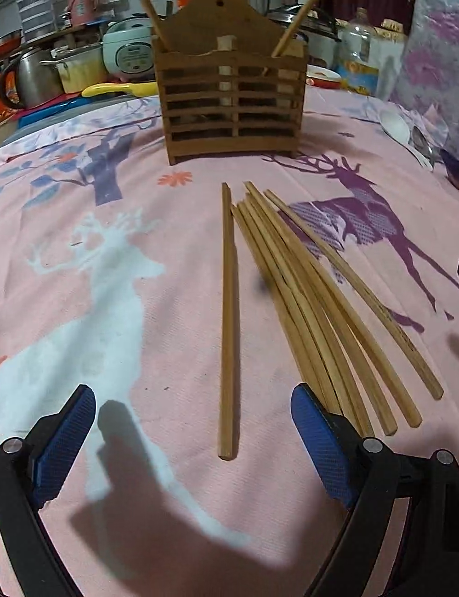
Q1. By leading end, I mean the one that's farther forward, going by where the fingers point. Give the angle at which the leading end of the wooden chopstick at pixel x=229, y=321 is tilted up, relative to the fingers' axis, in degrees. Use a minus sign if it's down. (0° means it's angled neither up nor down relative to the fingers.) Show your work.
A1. Ends: upper x=226, y=183; lower x=227, y=459
Axis, lower to upper (right, down, forward): (-0.01, -0.81, 0.59)
Fingers: (-0.13, -0.22, 0.97)
Result: 41

